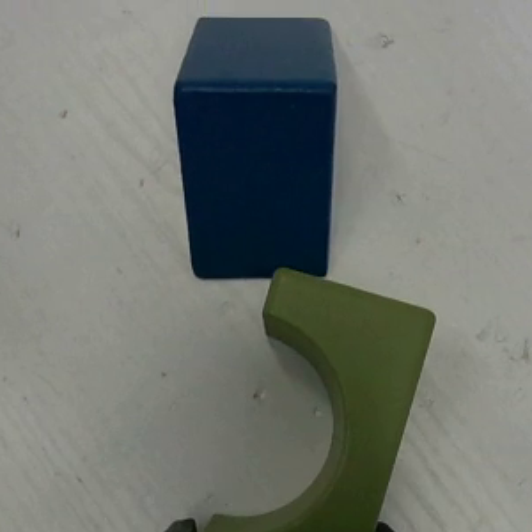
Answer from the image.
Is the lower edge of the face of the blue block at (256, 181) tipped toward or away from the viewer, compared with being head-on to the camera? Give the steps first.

Normal (right, down, forward): (-0.07, 0.51, -0.86)
Result: Away from the viewer

